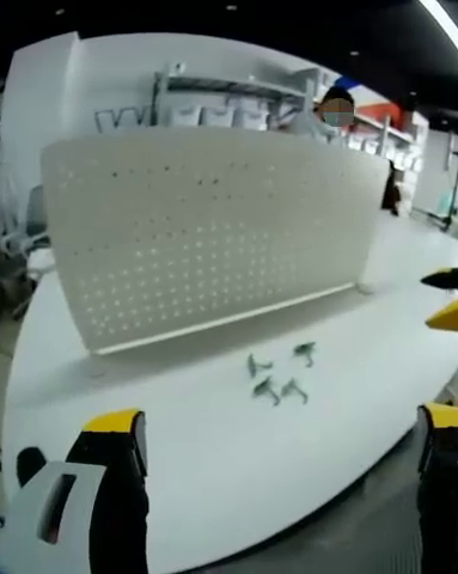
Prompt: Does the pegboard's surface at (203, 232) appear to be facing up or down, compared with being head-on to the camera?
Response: down

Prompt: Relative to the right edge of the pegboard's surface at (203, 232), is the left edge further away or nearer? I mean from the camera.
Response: nearer

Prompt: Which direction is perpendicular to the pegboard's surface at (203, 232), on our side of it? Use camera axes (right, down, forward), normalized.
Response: x=0.39, y=0.47, z=-0.79

